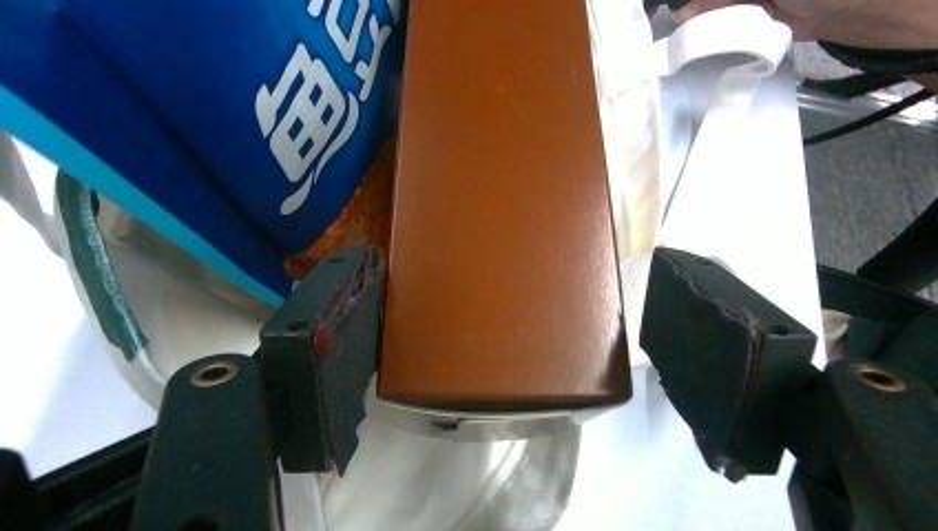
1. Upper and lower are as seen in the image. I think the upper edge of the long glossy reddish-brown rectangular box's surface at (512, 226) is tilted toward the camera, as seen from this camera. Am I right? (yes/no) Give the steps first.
Normal (right, down, forward): (-0.01, -0.38, -0.93)
Result: No.
